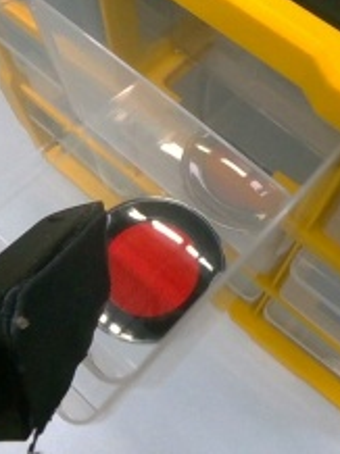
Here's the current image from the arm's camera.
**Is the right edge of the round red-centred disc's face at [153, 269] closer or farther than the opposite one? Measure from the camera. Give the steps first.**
Normal (right, down, forward): [-0.12, -0.26, -0.96]
Result: Closer

